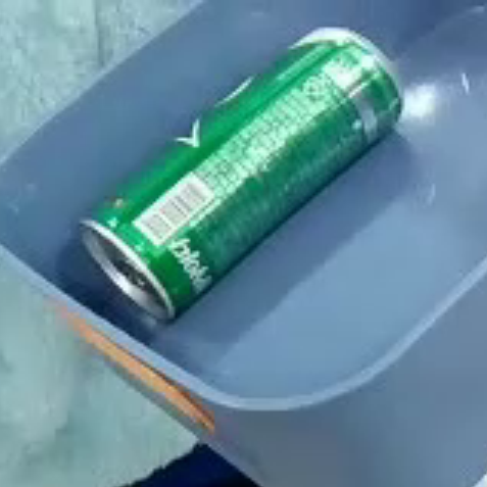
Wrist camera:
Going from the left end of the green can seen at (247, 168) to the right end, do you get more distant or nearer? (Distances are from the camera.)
More distant.
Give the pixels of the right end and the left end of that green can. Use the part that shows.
(384, 56) and (116, 285)
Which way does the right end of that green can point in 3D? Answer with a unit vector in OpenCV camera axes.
[0.71, -0.66, 0.26]
